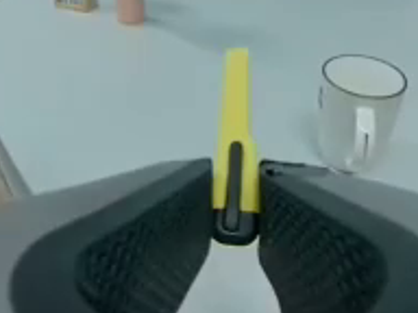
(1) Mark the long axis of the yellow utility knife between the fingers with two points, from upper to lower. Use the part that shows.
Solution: 238,48 and 233,244
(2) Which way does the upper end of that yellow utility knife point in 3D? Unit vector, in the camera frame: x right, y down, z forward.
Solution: x=0.08, y=-0.75, z=0.66
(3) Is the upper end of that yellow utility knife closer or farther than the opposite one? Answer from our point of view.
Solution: Farther.
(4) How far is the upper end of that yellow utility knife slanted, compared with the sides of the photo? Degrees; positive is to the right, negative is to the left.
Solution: 1
